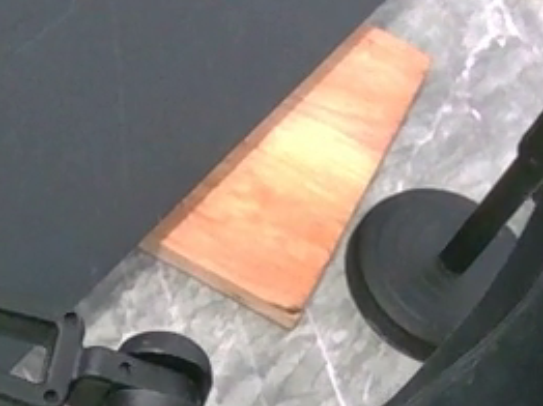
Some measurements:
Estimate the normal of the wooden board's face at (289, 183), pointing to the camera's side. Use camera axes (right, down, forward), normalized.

[0.28, -0.58, -0.77]

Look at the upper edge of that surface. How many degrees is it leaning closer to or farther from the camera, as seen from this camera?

38 degrees farther

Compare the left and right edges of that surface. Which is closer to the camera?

left

